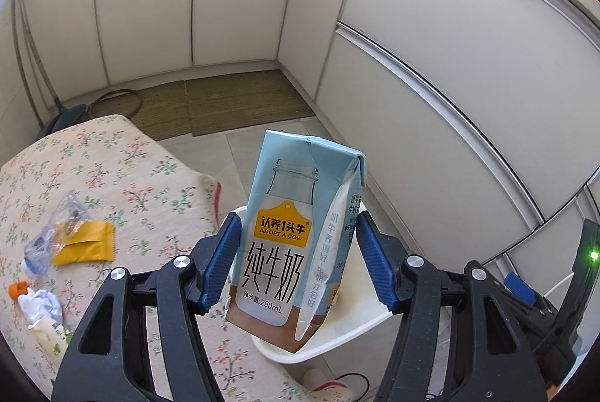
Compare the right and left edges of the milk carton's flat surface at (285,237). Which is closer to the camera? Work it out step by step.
Normal (right, down, forward): (-0.22, -0.09, -0.97)
Result: right
